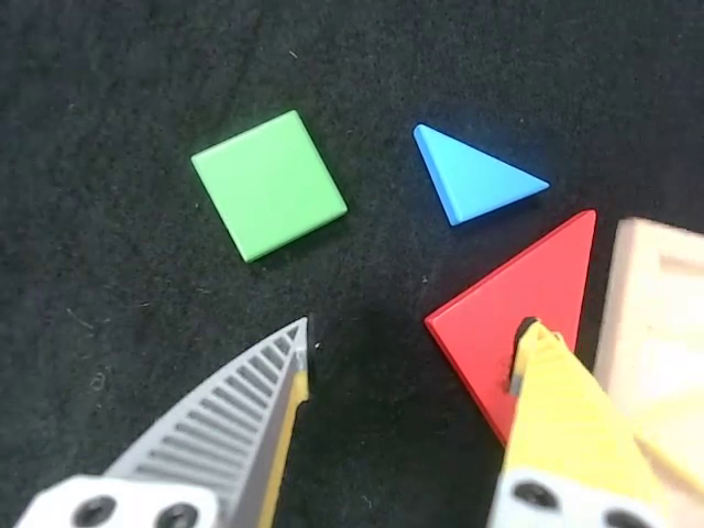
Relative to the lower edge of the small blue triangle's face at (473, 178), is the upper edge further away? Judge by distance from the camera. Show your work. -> Normal (right, down, forward): x=0.15, y=-0.09, z=-0.98
Result: yes
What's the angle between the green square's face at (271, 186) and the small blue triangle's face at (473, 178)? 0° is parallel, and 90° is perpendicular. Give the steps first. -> Normal (right, down, forward): x=0.16, y=-0.08, z=-0.98
Other normal: x=0.15, y=-0.09, z=-0.98
Result: 1°
